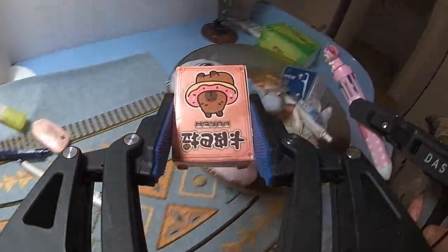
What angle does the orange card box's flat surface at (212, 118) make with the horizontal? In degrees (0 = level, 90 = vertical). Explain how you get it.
Normal (right, down, forward): x=0.04, y=-0.28, z=-0.96
Up: x=0.26, y=-0.56, z=-0.79
Result: 22°.
